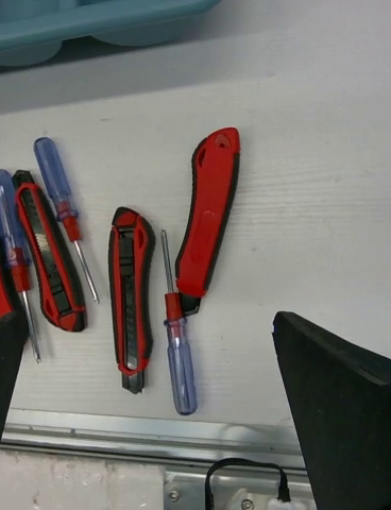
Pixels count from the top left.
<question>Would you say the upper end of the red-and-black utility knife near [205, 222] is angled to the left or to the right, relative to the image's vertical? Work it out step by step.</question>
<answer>Ends: upper [224, 126]; lower [187, 314]
Result: right</answer>
